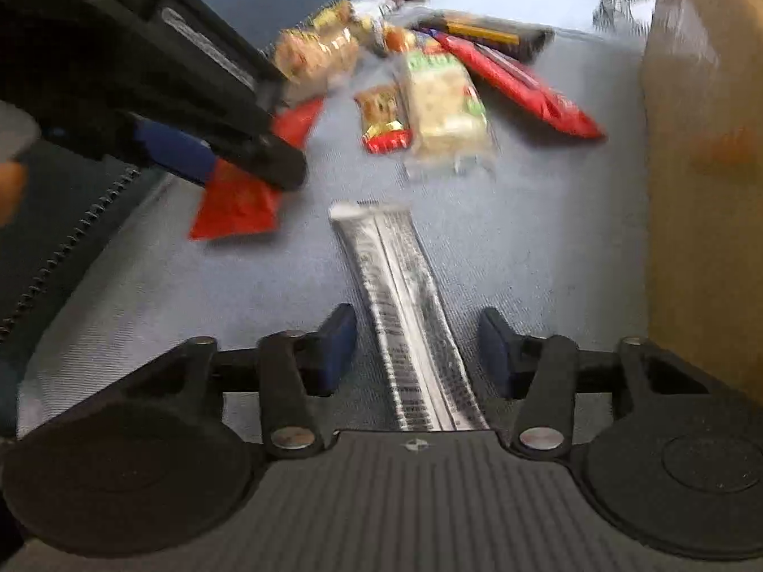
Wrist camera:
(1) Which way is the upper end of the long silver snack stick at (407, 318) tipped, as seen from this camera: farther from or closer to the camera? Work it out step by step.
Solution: Ends: upper (367, 191); lower (450, 442)
Axis, lower to upper (right, down, forward): [-0.20, -0.71, 0.68]
Result: farther
